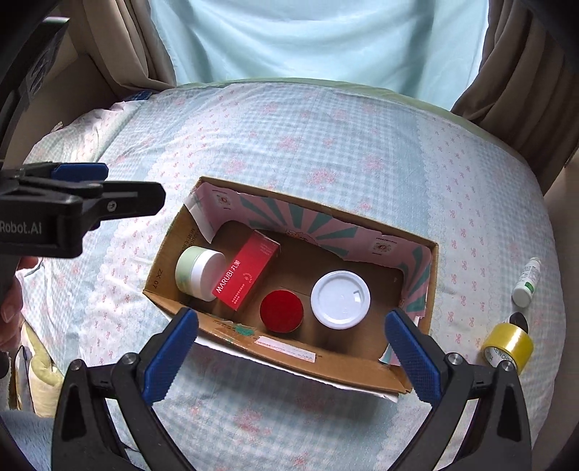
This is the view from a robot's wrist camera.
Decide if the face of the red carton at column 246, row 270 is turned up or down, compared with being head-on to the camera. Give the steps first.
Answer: Normal (right, down, forward): (-0.02, -0.40, -0.92)
Result: Up.
